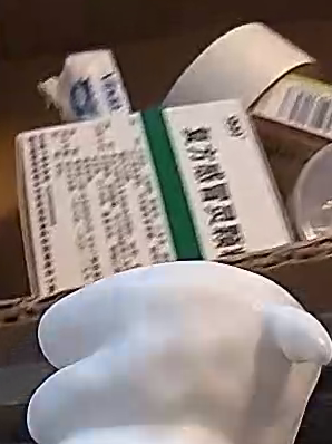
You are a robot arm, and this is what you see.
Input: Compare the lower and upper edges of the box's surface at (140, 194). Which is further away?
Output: The upper edge.
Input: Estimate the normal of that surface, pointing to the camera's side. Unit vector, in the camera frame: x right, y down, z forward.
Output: (-0.10, -0.60, -0.79)
